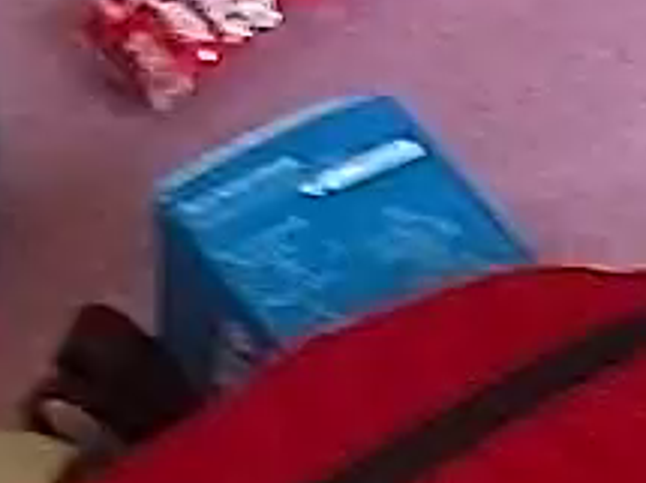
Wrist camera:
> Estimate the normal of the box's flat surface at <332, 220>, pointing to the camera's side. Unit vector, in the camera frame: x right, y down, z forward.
x=0.07, y=-0.60, z=-0.79
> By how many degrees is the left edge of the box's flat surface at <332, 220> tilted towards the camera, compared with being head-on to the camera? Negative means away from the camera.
5
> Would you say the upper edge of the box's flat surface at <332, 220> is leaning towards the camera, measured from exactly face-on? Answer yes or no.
No.
